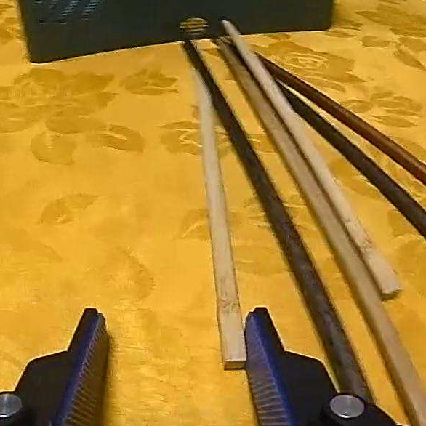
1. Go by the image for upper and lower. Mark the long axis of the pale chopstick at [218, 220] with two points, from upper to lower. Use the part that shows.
[199, 71] and [234, 369]
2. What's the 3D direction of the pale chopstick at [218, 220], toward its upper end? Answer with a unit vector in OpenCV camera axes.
x=-0.08, y=-0.73, z=0.68
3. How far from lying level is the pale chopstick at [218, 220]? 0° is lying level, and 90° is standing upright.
0°
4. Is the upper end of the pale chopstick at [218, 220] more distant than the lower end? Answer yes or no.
yes
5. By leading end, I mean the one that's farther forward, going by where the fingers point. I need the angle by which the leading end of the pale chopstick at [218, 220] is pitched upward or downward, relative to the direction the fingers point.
32° up
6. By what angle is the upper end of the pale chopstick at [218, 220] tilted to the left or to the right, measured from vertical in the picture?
7° left
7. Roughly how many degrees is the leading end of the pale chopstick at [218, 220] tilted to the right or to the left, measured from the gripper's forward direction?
1° left
